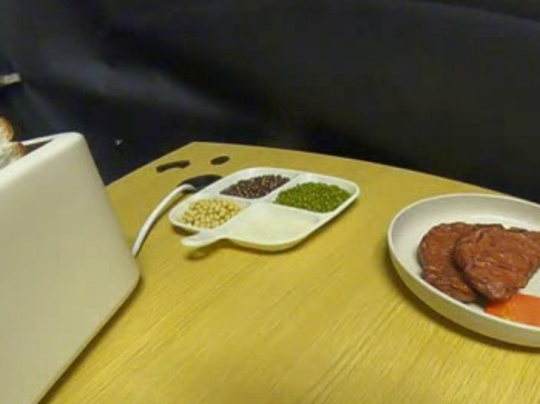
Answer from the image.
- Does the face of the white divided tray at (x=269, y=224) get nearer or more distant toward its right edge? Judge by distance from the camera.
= Nearer
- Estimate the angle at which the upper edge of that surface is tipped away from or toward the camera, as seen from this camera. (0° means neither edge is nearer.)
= Away by 60 degrees
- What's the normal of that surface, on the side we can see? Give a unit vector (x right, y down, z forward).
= (-0.11, -0.89, -0.44)
